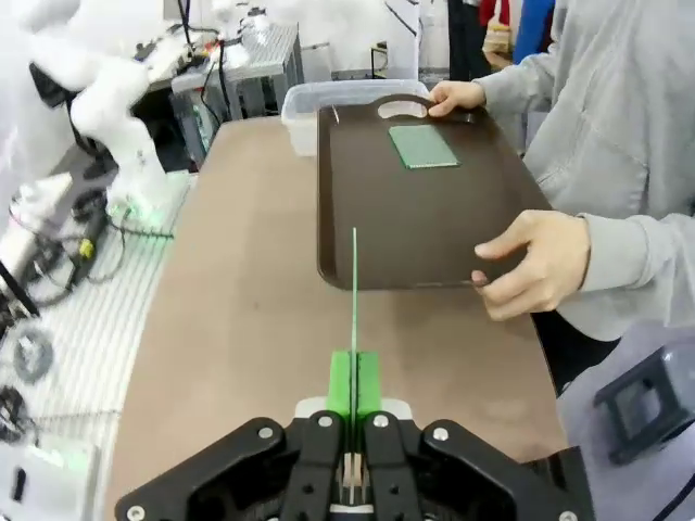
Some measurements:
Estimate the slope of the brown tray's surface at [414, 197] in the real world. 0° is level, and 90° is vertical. 3 degrees
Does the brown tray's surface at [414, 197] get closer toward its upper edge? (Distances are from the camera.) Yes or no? No
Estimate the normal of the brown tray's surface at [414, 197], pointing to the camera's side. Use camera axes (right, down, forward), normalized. (-0.04, -0.64, -0.76)
